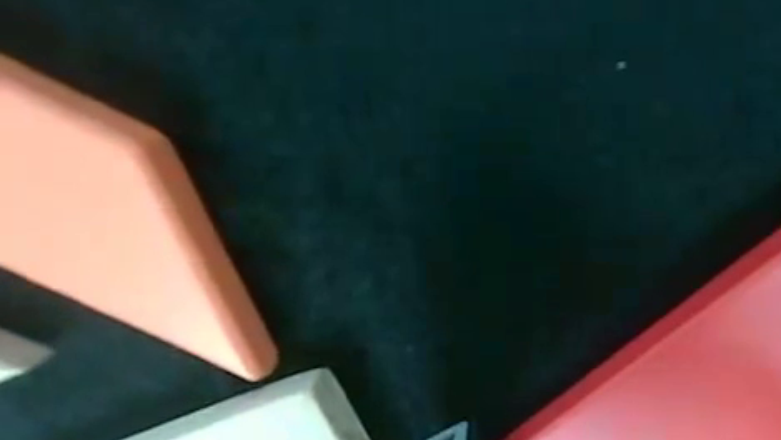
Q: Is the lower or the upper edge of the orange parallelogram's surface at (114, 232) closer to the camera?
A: upper
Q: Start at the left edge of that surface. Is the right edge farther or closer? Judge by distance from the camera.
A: closer
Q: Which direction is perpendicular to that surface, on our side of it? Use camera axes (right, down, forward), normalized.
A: [-0.22, 0.30, -0.93]
